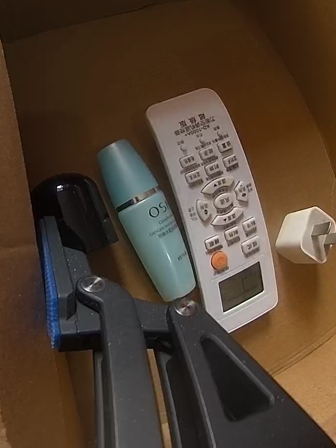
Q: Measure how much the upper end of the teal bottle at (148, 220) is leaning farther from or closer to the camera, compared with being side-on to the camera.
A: 0 degrees.
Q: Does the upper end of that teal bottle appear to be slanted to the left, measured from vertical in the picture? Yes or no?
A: Yes.
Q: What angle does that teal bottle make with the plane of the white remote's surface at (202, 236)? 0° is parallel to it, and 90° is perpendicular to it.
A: 6 degrees.
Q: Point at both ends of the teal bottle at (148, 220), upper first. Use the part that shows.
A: (110, 144) and (180, 297)
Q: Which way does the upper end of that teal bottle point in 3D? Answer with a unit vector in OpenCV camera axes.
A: (-0.44, -0.90, -0.05)
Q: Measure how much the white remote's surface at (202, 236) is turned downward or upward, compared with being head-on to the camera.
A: 4 degrees down.
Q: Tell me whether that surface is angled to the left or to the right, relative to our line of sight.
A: Right.
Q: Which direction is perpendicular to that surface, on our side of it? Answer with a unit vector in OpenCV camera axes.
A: (0.27, 0.03, -0.96)
